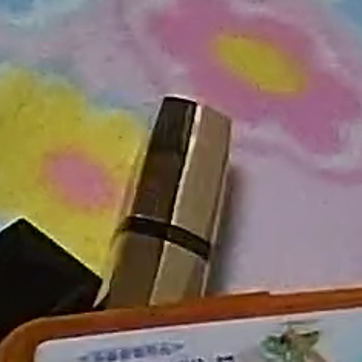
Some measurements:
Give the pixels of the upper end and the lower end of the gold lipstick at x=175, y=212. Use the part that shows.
x=206, y=104 and x=142, y=320
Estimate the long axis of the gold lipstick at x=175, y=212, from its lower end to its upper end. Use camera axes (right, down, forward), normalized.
x=0.21, y=-0.67, z=0.71
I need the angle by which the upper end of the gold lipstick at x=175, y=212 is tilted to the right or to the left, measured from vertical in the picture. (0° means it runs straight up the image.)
16 deg right
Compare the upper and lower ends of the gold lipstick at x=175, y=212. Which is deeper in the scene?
upper
